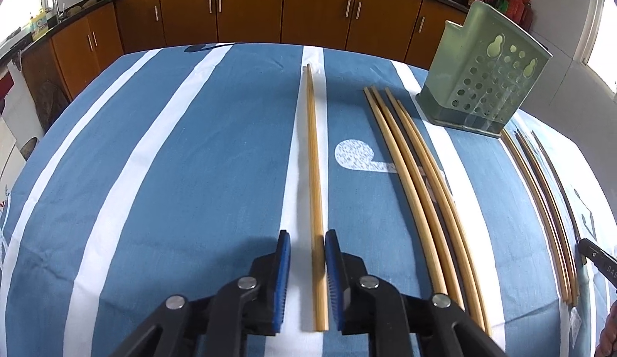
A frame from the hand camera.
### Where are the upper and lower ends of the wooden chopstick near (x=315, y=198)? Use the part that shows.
(x=308, y=64) and (x=321, y=331)

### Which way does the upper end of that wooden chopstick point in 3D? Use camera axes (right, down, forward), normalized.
[-0.02, -0.79, 0.61]

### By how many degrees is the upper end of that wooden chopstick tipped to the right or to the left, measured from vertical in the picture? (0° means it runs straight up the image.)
3° to the left

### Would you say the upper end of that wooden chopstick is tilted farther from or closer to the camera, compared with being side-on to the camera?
farther from the camera

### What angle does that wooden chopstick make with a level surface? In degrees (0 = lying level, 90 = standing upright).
0°

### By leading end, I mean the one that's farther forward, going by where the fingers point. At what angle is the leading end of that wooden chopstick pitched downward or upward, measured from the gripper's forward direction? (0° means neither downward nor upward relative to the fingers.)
37° upward

